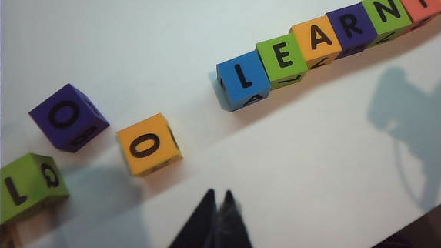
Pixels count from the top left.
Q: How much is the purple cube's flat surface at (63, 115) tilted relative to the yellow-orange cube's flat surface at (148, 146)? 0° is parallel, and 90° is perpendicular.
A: 2°
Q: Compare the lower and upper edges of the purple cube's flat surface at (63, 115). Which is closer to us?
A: Lower
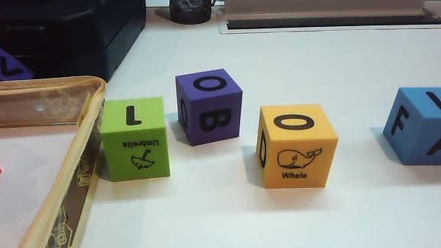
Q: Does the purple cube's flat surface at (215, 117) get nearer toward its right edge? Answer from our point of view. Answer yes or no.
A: No
